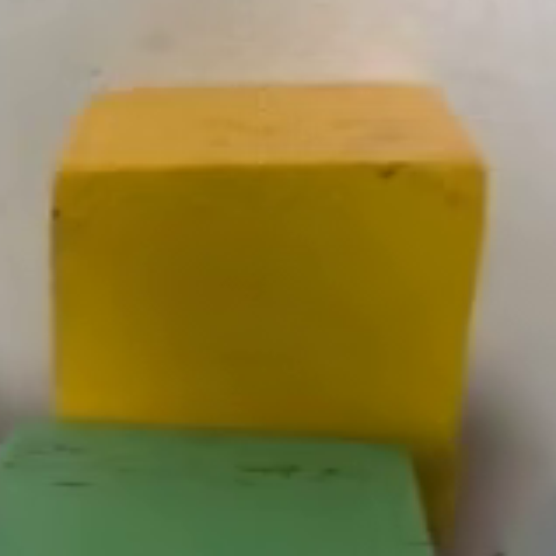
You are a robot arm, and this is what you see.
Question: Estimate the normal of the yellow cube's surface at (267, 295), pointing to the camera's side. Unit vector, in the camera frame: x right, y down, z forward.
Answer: (0.05, 0.21, -0.98)

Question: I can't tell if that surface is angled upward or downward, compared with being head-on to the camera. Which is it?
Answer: down

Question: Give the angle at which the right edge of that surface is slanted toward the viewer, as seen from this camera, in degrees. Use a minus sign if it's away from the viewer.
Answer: -3

